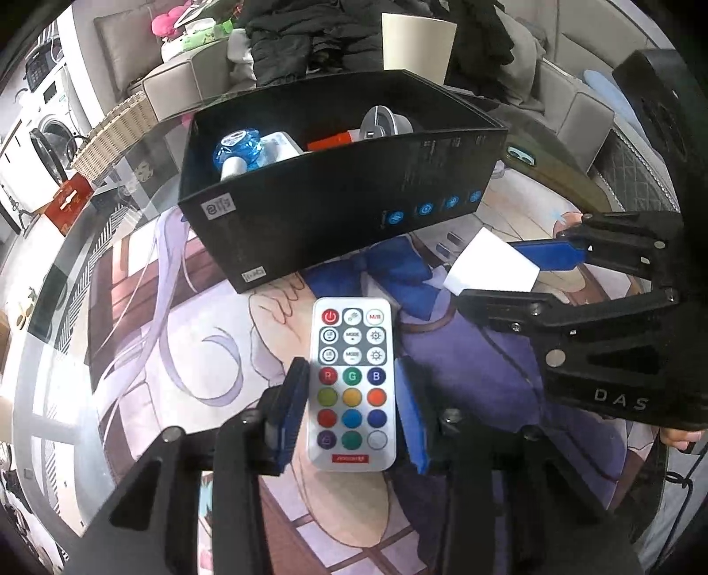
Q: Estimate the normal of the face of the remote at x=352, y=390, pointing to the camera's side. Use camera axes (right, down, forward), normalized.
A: [0.01, -0.45, -0.89]
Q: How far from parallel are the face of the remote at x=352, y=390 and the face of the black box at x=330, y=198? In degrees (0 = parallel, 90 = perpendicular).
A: 87°
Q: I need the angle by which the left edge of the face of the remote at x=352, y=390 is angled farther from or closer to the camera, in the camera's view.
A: 0°
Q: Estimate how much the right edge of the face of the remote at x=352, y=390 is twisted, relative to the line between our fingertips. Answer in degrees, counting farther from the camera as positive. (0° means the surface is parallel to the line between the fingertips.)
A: -1
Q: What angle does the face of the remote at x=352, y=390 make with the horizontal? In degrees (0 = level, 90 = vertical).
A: 3°
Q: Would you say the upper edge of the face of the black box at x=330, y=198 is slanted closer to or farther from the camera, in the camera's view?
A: closer to the camera
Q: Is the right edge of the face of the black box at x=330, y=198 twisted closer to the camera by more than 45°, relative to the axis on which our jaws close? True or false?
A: false
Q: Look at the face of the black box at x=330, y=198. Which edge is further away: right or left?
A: the right edge
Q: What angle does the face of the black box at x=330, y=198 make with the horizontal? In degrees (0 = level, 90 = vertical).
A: 90°
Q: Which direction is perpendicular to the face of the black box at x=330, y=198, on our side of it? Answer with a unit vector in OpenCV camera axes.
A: [0.40, 0.79, -0.46]
